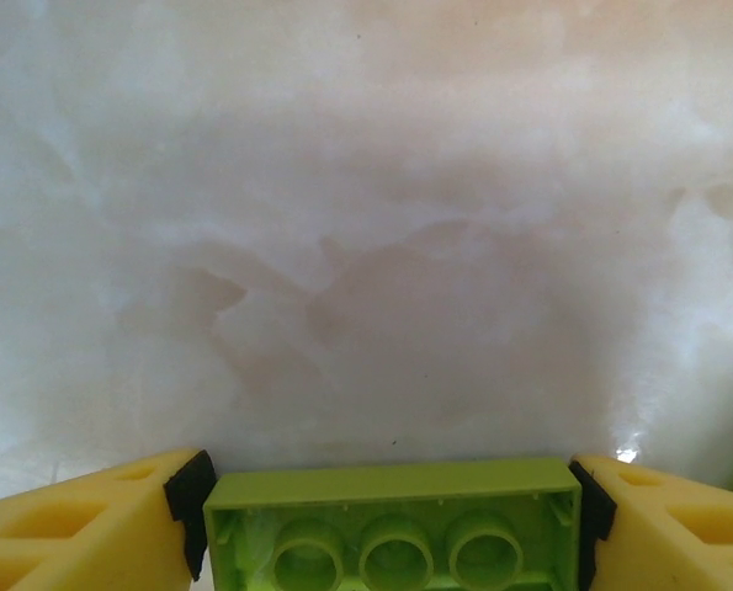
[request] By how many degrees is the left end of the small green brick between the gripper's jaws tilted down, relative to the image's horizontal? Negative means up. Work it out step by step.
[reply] Ends: left 201,532; right 585,524
Result: 1
